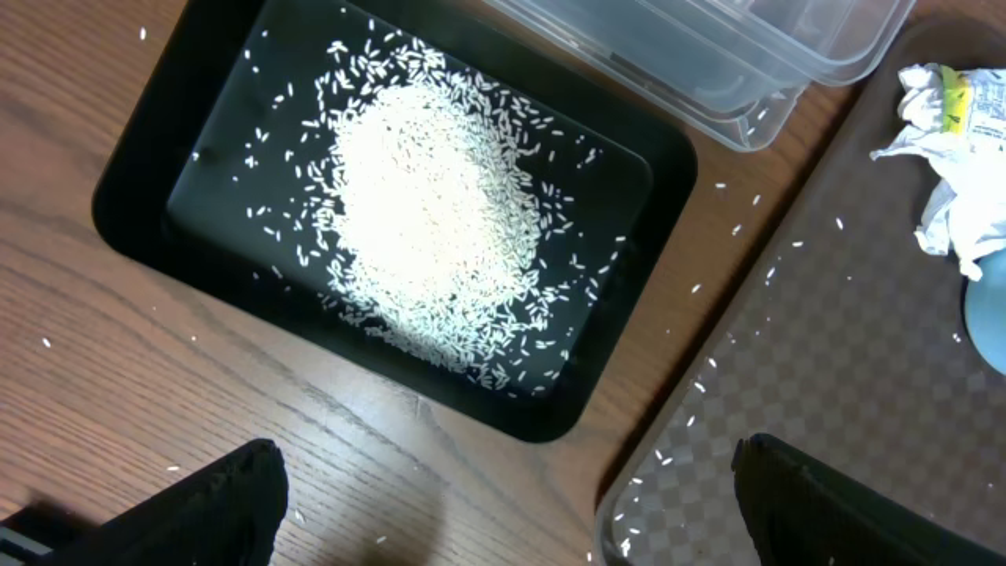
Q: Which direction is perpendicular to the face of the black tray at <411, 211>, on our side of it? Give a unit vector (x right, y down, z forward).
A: x=0.07, y=0.04, z=-1.00
